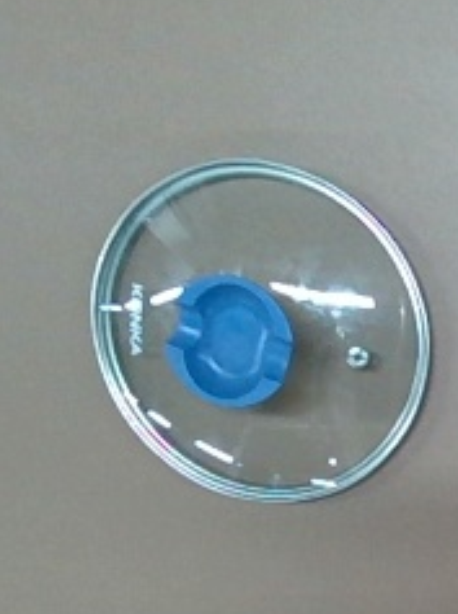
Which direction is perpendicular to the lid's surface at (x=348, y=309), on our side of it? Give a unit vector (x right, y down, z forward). x=-0.37, y=0.06, z=-0.93
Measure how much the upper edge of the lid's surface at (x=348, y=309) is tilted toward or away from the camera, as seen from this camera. 3° toward.
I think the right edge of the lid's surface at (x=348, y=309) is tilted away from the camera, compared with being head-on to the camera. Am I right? Nope.
